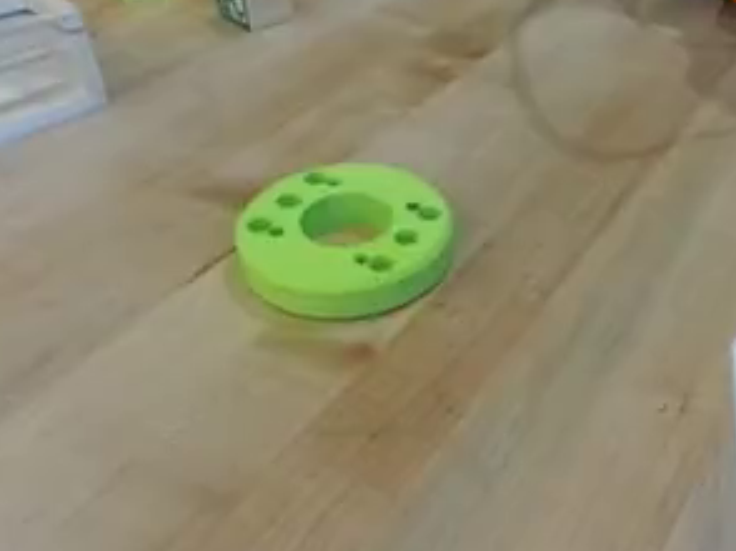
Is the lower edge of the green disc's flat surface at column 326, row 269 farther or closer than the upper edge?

closer

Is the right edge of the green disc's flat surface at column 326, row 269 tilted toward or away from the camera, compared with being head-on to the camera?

toward

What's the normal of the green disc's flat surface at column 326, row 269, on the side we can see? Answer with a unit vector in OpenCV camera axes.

[-0.08, -0.74, -0.67]

